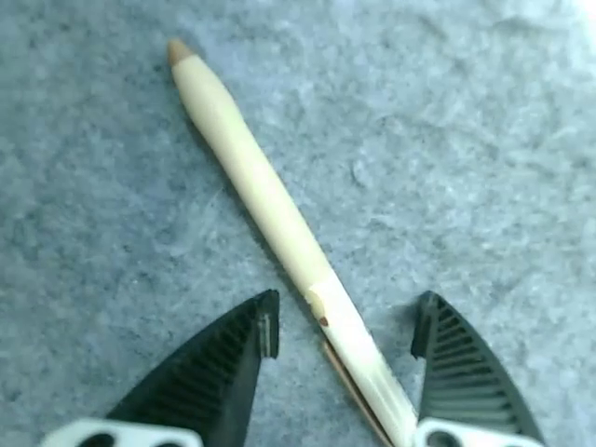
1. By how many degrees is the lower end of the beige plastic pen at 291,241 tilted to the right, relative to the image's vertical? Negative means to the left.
31
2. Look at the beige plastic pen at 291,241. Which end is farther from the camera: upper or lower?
The lower end.
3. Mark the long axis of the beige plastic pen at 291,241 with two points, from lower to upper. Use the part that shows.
413,444 and 171,41
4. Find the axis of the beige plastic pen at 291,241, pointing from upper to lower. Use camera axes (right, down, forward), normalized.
(0.50, 0.85, 0.16)
